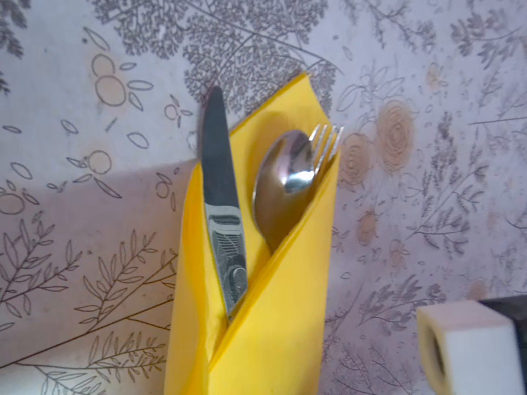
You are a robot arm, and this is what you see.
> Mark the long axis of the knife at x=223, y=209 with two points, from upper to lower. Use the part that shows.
x=206, y=89 and x=238, y=318
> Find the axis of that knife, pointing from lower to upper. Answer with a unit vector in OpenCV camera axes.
[-0.15, -0.99, 0.05]
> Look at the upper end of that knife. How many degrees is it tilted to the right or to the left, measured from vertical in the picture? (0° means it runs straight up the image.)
Left by 8 degrees
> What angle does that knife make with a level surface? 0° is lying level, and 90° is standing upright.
6 degrees
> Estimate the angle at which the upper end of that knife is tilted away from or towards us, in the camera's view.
Away by 2 degrees
